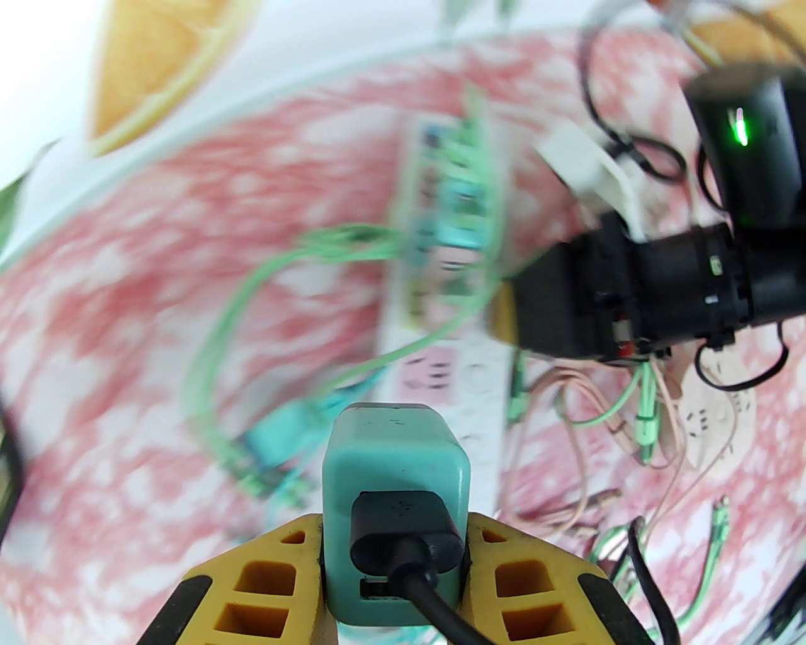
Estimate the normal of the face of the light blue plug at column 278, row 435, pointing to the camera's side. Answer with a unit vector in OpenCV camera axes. x=0.08, y=-0.30, z=-0.95
